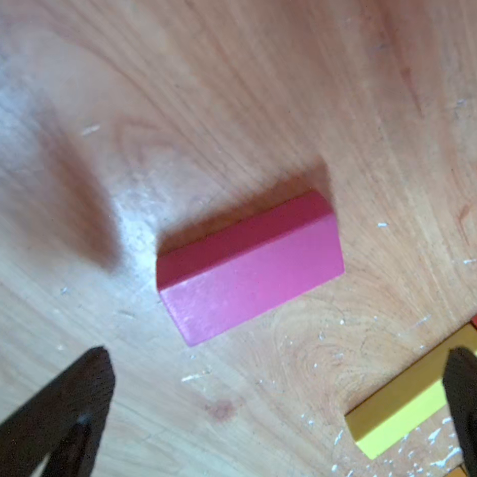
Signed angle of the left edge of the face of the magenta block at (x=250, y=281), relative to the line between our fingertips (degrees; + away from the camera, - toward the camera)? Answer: -19
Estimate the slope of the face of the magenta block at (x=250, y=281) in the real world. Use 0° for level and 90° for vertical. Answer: 1 degree.
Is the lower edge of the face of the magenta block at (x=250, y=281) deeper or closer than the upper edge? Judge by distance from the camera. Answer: Deeper.
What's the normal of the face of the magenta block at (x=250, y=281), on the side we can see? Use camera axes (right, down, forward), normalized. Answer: [0.24, 0.55, -0.80]
